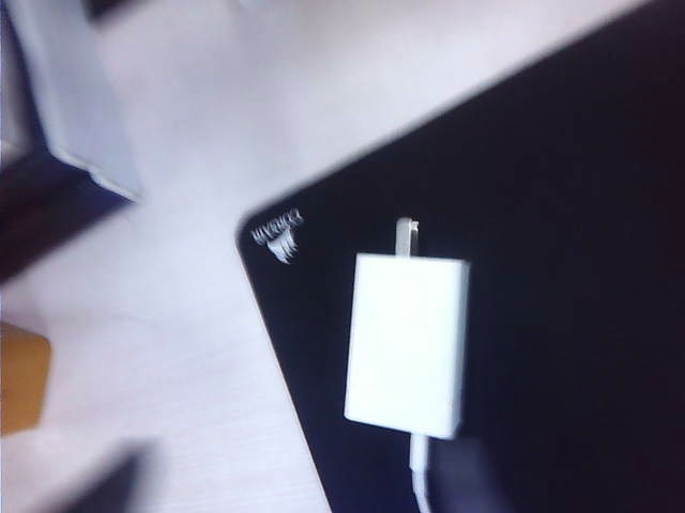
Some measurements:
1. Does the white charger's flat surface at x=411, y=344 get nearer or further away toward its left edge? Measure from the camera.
further away
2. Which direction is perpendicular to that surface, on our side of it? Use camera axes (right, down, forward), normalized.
(-0.37, -0.08, -0.93)
